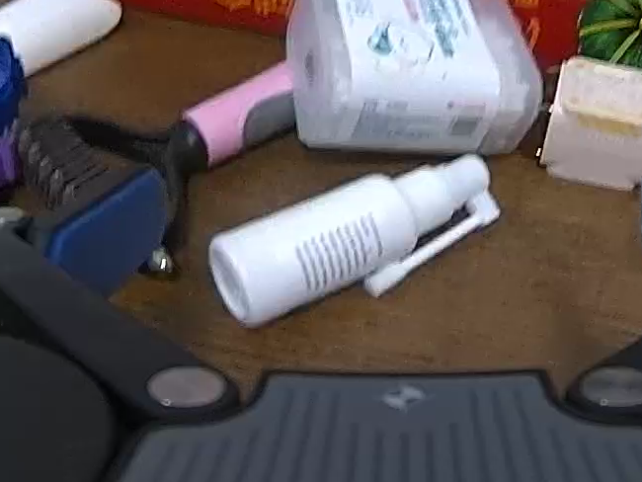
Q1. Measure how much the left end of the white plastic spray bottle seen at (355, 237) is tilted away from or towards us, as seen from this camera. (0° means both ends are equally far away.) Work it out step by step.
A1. Ends: left (214, 287); right (493, 182)
Axis, right to left (right, down, forward): [-0.84, 0.31, -0.45]
Result: towards by 30 degrees

